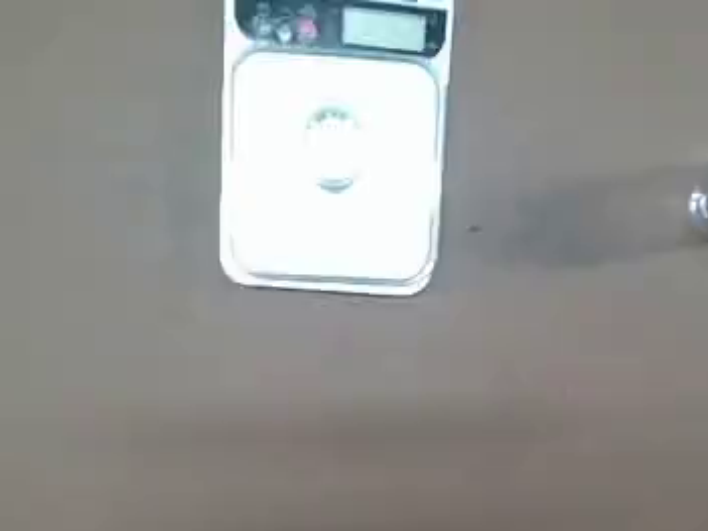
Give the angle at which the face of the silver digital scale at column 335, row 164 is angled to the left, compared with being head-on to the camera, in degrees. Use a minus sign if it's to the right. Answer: 2
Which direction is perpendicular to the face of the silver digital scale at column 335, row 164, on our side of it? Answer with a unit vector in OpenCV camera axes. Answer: (-0.01, -0.01, -1.00)
